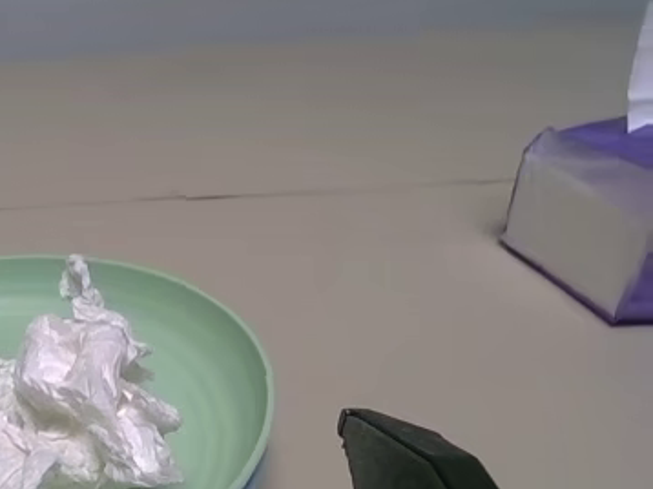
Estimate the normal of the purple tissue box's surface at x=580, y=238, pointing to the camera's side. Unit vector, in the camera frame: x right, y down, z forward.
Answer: (-0.94, -0.03, -0.33)
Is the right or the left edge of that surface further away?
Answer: The left edge.
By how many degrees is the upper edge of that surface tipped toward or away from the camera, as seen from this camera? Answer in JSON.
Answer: {"direction": "away", "degrees": 5}
